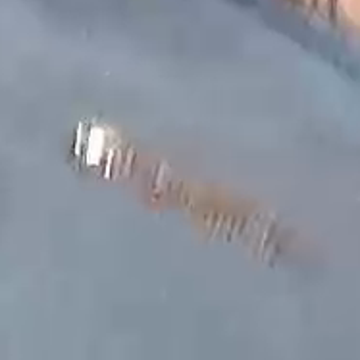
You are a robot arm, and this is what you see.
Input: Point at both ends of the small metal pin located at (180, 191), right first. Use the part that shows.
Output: (287, 248) and (71, 138)
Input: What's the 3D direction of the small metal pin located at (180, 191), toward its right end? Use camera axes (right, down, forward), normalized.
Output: (0.86, 0.42, -0.29)
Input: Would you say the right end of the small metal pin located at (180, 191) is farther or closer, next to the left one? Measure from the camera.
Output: closer
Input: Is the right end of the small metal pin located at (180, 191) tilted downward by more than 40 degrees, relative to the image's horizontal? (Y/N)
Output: N
